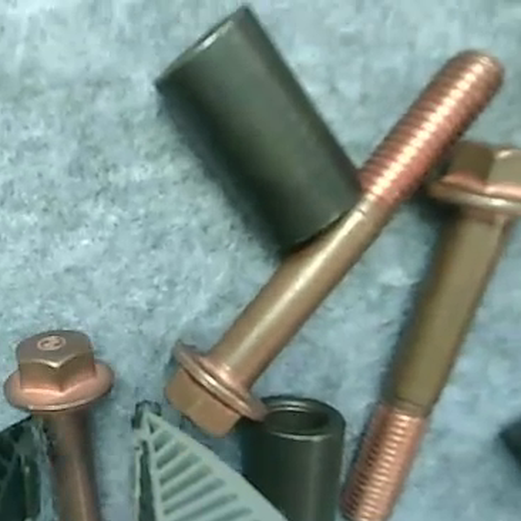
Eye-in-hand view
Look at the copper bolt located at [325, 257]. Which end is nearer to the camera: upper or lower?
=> the lower end
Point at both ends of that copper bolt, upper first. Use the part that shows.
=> [492, 57] and [189, 418]
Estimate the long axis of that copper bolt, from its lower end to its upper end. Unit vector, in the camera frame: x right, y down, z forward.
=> x=0.61, y=-0.79, z=0.08
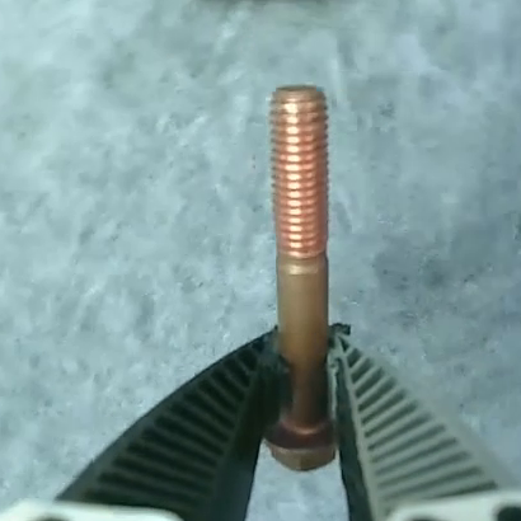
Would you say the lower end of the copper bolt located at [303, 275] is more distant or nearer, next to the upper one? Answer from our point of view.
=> more distant
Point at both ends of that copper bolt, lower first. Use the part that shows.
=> [305, 469] and [301, 87]
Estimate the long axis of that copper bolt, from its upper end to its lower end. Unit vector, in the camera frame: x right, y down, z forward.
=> x=0.04, y=0.90, z=0.44
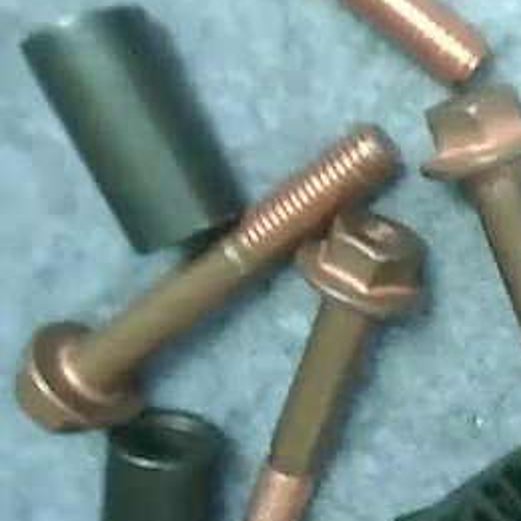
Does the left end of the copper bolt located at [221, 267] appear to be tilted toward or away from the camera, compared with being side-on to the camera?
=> away from the camera
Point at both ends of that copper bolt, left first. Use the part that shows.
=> [31, 418] and [387, 138]
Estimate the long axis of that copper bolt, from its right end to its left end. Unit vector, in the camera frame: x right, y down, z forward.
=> x=-0.67, y=0.57, z=0.47
